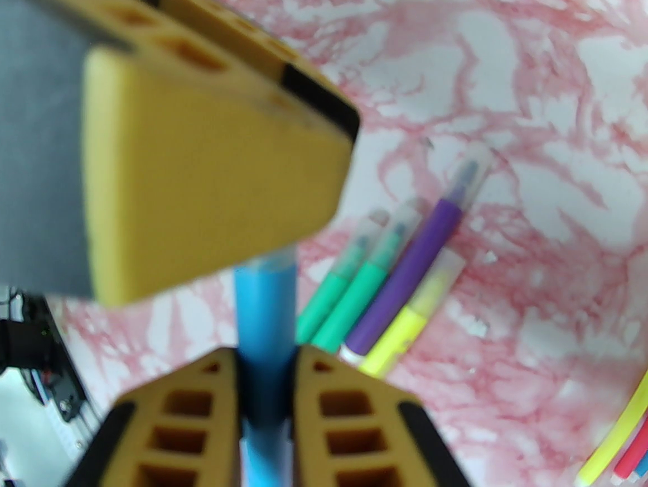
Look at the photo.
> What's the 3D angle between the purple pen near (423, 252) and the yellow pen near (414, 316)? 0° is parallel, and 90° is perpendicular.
2 degrees
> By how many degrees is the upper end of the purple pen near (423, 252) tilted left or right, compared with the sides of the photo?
Right by 33 degrees
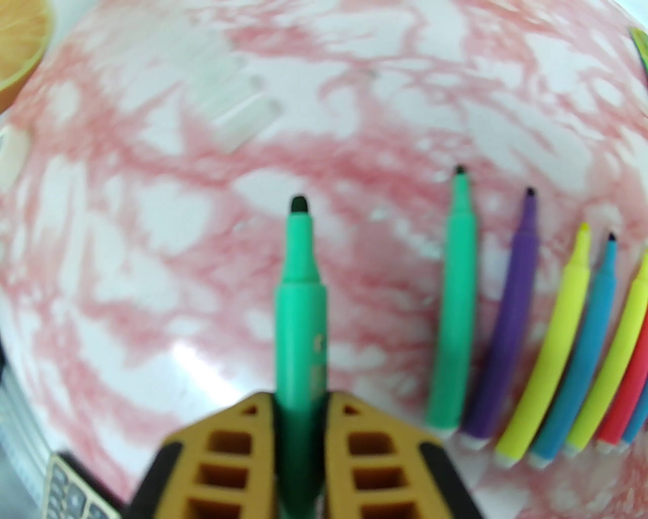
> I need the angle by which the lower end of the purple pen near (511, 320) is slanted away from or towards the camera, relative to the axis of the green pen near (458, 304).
Towards the camera by 3 degrees
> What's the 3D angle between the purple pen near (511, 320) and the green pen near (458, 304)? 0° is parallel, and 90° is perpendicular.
11 degrees
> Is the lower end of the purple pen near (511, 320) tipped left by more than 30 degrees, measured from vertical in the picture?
No
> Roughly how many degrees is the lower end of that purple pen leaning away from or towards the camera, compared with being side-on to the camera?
Towards the camera by 7 degrees
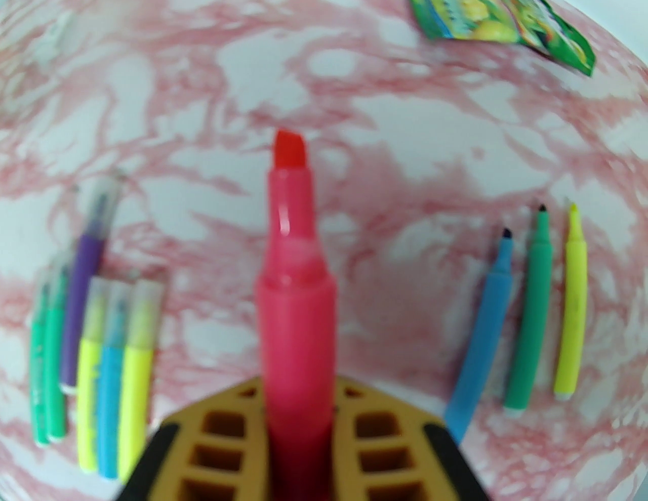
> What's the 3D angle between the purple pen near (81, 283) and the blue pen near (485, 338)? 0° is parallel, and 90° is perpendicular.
8 degrees
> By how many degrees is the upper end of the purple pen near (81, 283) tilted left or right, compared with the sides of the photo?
Right by 13 degrees
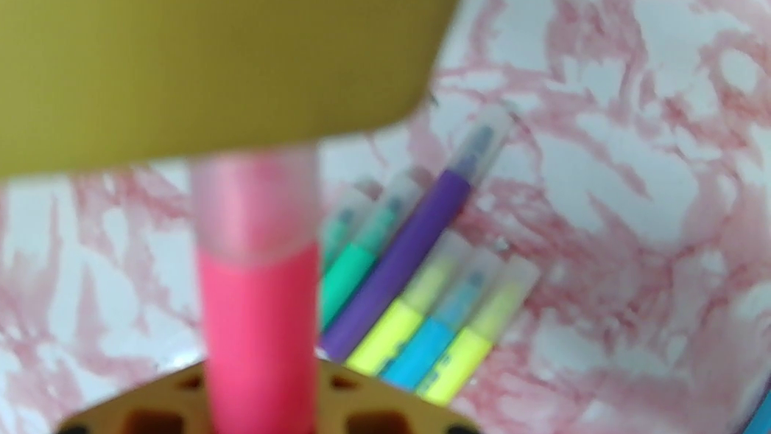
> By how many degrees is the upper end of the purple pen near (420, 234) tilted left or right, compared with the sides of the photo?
Right by 36 degrees
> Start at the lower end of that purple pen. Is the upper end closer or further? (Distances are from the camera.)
Further
